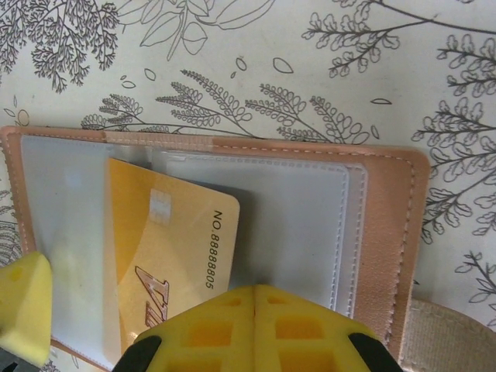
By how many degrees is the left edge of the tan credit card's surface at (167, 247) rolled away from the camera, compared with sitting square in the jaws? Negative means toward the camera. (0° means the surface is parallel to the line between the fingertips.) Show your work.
Normal (right, down, forward): (-0.44, 0.14, -0.89)
Line between the fingertips: (1.00, -0.02, -0.01)
Result: 26
